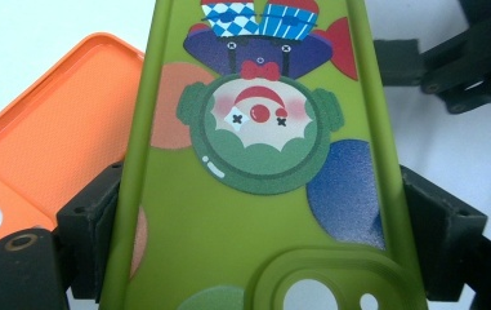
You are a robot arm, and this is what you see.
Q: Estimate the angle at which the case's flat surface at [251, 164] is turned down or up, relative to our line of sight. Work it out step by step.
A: Normal (right, down, forward): x=0.06, y=-0.33, z=-0.94
Result: 17 deg up.
